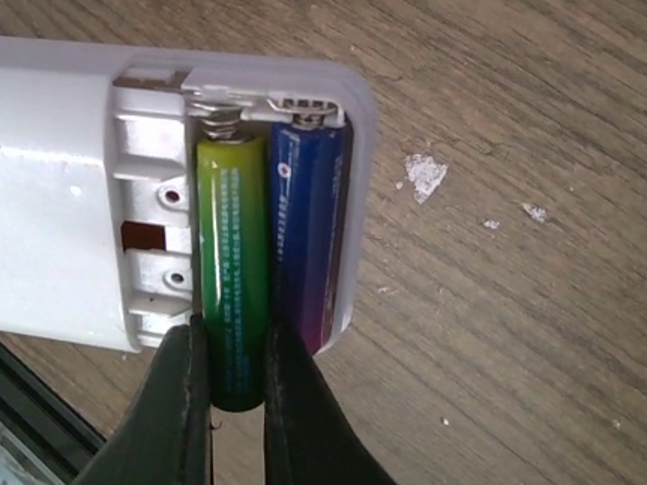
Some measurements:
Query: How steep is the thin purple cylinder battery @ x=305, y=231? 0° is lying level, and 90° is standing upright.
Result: 7°
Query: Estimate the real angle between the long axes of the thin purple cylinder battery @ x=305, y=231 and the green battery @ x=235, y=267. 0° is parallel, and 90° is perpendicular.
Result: 2°
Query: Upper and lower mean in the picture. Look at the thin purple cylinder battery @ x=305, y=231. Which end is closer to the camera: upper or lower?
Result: the upper end
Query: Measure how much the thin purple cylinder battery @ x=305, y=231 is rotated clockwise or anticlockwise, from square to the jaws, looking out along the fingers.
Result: 0°
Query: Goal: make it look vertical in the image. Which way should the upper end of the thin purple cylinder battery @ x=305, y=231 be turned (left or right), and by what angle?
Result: turn it left by 2°
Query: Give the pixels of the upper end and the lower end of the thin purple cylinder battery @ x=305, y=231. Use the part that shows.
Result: x=310, y=114 and x=300, y=352
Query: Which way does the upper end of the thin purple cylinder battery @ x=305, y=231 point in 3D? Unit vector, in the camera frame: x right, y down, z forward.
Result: [0.05, -0.85, -0.53]
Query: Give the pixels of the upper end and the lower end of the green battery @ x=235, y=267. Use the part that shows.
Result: x=232, y=134 and x=238, y=410
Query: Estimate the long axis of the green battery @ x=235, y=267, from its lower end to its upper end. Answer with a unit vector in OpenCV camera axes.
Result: [0.04, -0.87, -0.50]
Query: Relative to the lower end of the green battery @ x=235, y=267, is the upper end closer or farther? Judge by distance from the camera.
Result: closer
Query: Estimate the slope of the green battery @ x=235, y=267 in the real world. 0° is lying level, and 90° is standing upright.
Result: 5°
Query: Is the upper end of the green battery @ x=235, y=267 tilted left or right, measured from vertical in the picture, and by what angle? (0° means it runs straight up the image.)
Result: left by 1°
